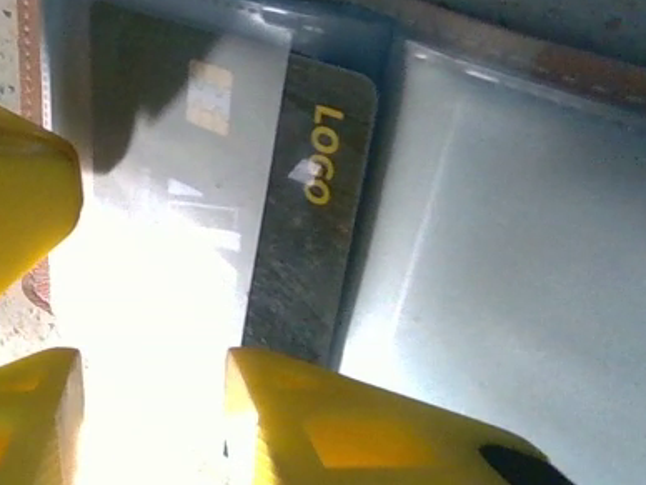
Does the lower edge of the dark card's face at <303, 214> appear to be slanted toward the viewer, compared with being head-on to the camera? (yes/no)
No

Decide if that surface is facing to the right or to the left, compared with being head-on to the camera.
Left

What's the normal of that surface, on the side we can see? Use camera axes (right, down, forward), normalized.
x=-0.53, y=0.40, z=-0.74

